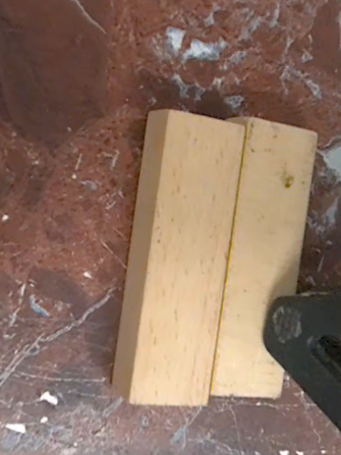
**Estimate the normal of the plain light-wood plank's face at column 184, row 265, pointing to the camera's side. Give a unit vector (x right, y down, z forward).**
[0.42, 0.08, -0.91]

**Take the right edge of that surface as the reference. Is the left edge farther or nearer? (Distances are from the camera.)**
nearer

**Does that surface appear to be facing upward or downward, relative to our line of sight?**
down

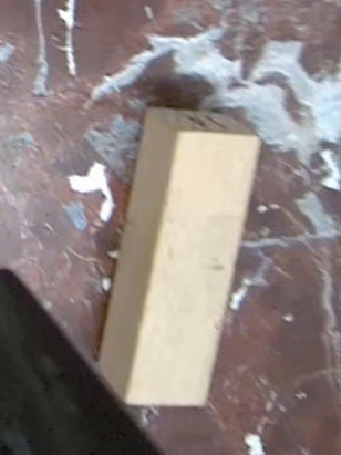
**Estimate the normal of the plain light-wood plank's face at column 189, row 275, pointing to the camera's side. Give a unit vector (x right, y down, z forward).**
[0.53, 0.47, -0.71]

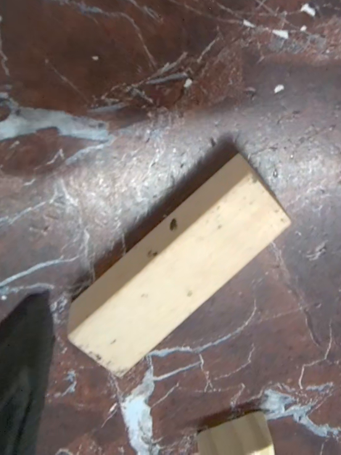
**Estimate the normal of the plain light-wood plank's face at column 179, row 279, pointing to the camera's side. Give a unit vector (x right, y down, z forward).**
[0.13, 0.56, -0.82]

